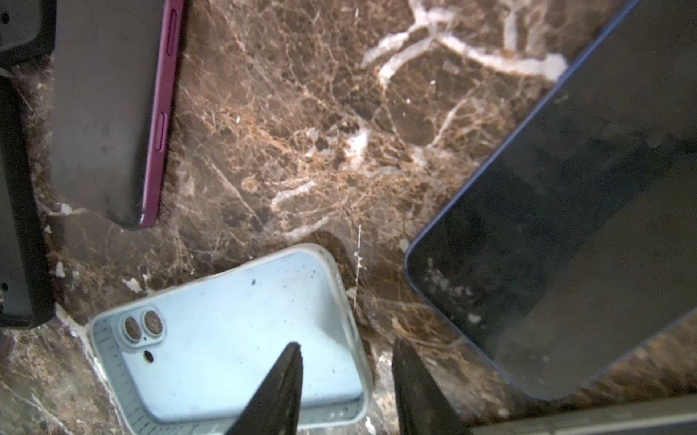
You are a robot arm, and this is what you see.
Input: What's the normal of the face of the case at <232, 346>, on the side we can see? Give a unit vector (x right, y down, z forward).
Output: (-0.25, 0.14, -0.96)
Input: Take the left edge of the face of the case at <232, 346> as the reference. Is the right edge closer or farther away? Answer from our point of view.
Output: Closer.
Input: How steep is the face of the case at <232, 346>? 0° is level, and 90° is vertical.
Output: 1 degree.
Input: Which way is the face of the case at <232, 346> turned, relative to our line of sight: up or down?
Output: Down.
